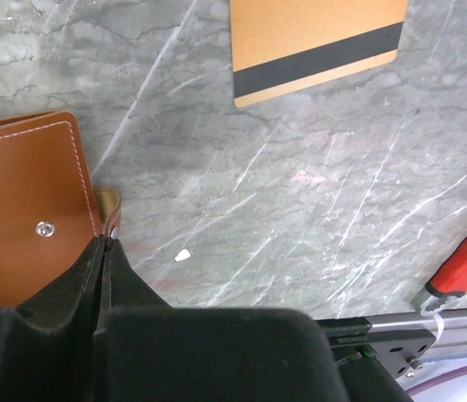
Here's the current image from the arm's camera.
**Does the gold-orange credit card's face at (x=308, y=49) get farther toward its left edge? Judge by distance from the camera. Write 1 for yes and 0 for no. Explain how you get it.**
Normal (right, down, forward): x=0.45, y=0.53, z=-0.72
Result: 0

